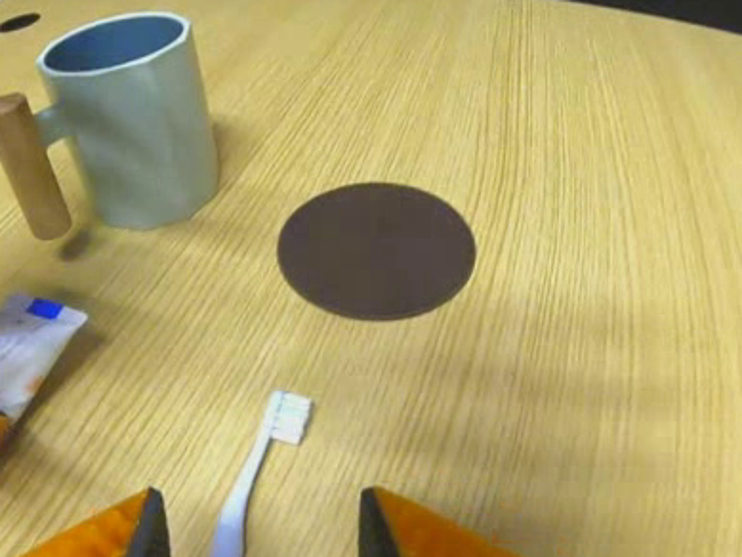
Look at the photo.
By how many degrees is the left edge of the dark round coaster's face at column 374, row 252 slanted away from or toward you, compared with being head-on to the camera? Toward by 1 degree.
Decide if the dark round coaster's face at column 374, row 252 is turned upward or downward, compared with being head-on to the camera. Up.
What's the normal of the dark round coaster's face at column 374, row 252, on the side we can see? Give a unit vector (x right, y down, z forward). [0.01, -0.65, -0.76]
